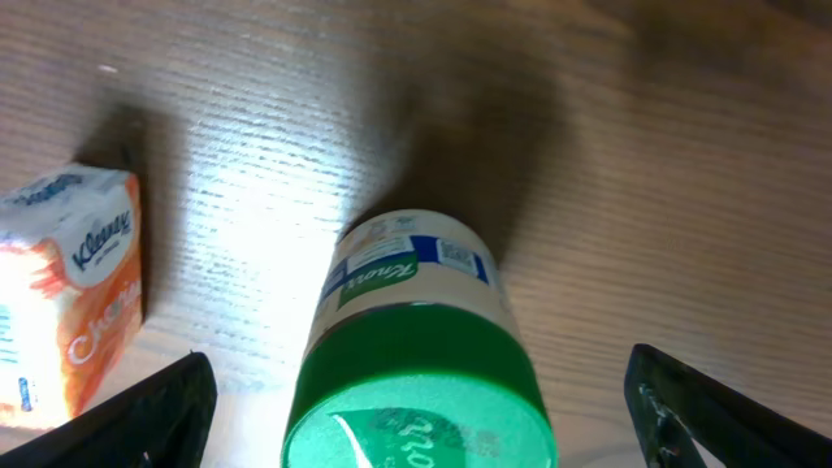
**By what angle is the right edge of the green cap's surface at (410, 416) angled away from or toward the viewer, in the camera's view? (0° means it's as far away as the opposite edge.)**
Away by 3 deg

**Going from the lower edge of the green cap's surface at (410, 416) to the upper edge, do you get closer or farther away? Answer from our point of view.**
Closer

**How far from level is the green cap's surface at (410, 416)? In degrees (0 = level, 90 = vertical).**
9 deg

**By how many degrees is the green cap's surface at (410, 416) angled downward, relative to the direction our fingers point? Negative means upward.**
-6

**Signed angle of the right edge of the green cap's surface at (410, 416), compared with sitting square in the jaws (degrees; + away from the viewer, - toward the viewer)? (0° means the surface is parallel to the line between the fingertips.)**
3

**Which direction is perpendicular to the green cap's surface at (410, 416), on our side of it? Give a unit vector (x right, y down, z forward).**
[0.05, 0.32, -0.94]

